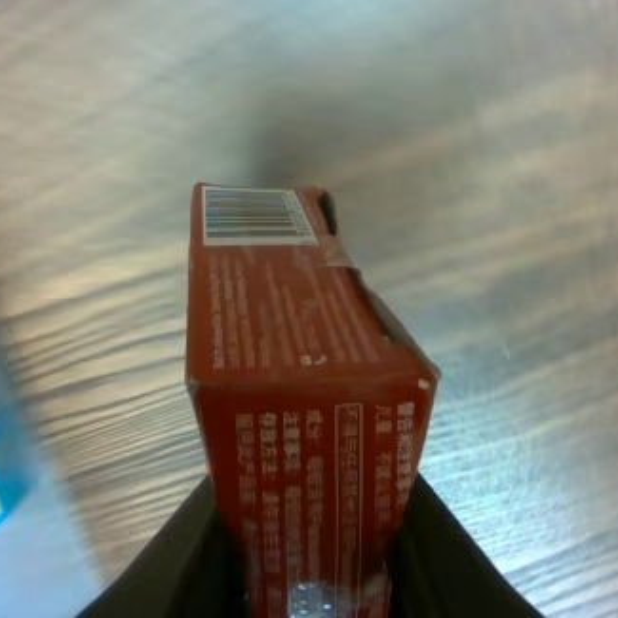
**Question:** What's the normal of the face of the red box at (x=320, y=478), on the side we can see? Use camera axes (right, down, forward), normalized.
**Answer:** (0.05, 0.44, -0.90)

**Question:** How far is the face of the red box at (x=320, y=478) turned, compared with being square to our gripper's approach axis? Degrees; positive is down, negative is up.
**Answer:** -2

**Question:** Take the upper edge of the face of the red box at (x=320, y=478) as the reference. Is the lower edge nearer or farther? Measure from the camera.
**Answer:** Farther

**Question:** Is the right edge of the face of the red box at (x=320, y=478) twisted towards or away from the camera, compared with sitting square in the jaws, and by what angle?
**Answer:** Away by 3 degrees

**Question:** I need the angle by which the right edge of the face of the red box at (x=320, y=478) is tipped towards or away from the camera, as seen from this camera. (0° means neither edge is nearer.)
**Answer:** Away by 5 degrees

